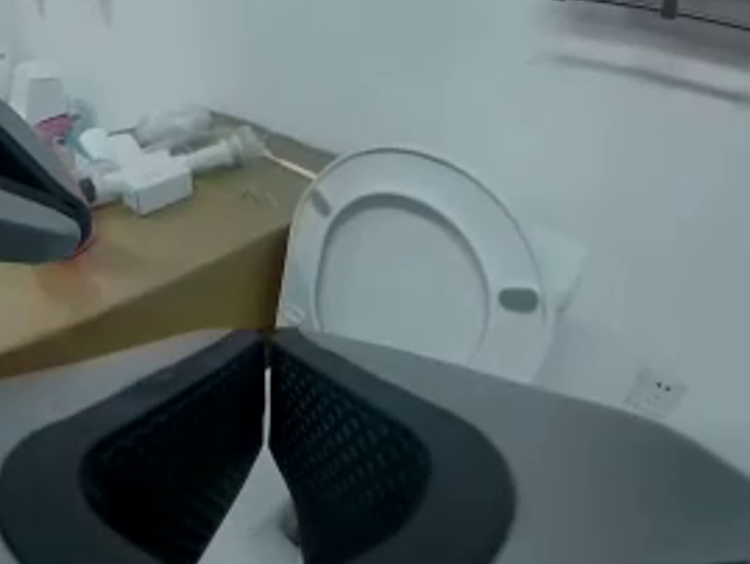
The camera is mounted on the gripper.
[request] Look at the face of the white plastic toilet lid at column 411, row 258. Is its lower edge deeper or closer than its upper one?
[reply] deeper
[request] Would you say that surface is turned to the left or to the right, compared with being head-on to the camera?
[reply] left
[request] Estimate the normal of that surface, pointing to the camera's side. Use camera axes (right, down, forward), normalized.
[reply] (-0.56, 0.46, -0.69)
